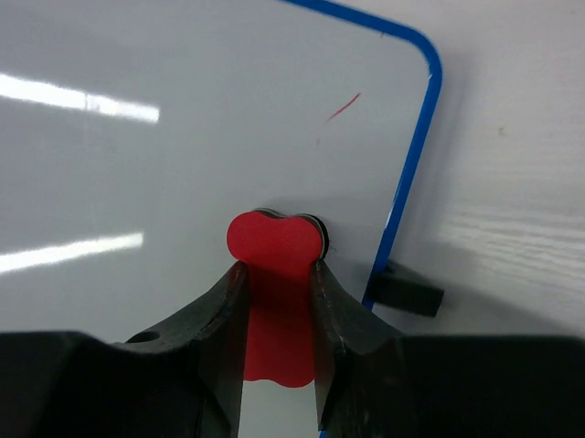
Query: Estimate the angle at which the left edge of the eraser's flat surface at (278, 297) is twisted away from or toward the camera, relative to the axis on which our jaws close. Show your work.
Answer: Normal (right, down, forward): x=-0.14, y=0.21, z=-0.97
Line between the fingertips: x=1.00, y=-0.01, z=-0.01
Result: Away from the camera by 8 degrees.
